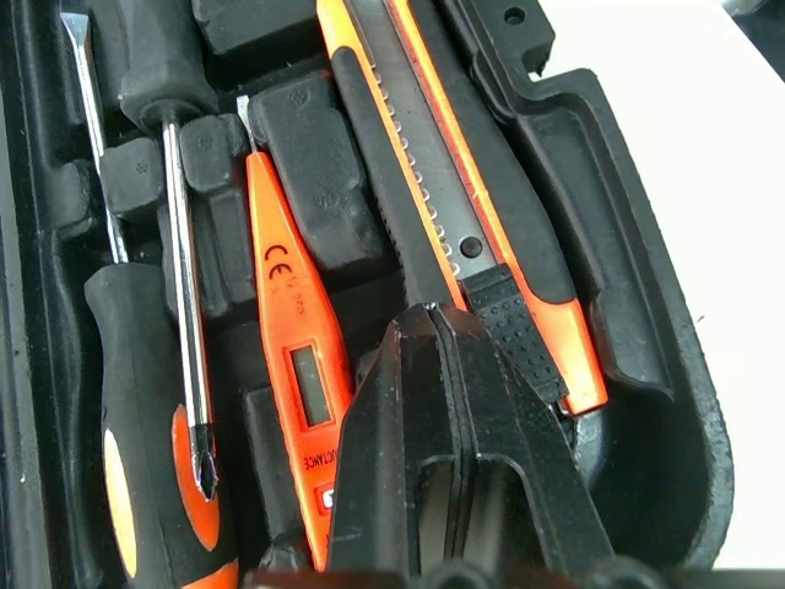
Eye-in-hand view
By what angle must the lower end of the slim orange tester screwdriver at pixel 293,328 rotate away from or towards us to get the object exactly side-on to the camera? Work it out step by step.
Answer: Ends: lower 338,565; upper 251,96
Axis, upper to lower (right, down, forward): (0.23, 0.94, -0.27)
Result: Turn it 17° away from us.
